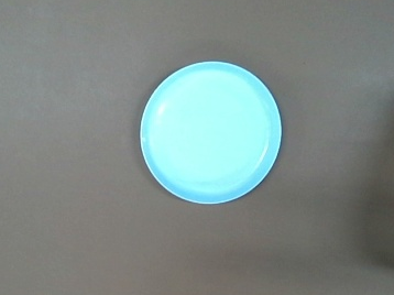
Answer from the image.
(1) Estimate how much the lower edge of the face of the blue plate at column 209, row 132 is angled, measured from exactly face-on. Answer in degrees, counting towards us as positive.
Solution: -1
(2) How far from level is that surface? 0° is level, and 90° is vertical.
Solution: 1 degree.
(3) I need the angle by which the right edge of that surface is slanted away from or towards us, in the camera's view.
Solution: Away by 3 degrees.
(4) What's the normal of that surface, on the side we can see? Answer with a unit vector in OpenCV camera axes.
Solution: x=0.03, y=0.06, z=-1.00
